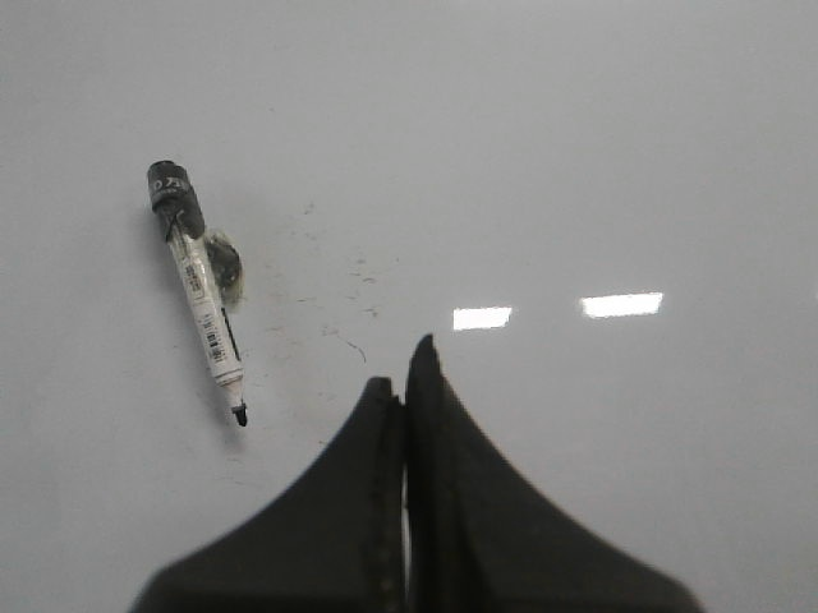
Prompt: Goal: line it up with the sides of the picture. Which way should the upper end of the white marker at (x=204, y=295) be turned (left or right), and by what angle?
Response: Turn it right by 18 degrees

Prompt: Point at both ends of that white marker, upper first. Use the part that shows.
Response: (x=161, y=161) and (x=244, y=425)

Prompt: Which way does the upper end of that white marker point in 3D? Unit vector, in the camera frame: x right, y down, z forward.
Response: (-0.32, -0.95, 0.04)

